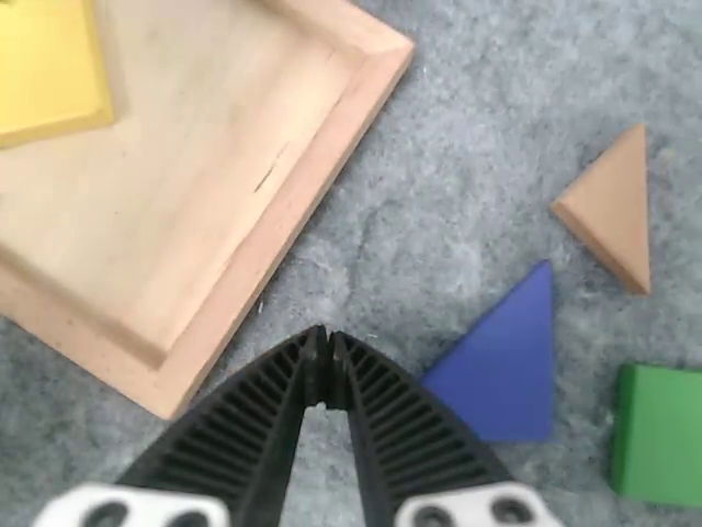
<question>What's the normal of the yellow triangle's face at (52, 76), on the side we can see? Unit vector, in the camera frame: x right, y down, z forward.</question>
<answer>(-0.01, -0.09, -1.00)</answer>
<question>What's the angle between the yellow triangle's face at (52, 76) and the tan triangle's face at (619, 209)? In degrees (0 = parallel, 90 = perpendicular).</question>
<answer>5 degrees</answer>
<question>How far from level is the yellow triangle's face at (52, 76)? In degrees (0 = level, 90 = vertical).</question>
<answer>2 degrees</answer>
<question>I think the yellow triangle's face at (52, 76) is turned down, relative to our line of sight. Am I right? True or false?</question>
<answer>false</answer>
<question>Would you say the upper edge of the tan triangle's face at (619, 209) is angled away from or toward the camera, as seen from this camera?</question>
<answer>away from the camera</answer>
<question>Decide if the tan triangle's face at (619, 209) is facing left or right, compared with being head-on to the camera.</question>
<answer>right</answer>
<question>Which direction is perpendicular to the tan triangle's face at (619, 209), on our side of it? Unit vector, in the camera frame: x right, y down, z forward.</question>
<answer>(0.08, -0.10, -0.99)</answer>
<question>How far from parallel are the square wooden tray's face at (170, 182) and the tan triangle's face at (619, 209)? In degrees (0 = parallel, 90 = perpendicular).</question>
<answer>5 degrees</answer>
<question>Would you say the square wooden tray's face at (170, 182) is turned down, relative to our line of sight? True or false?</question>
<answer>false</answer>
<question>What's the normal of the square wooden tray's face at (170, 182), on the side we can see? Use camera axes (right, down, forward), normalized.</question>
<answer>(-0.01, -0.07, -1.00)</answer>
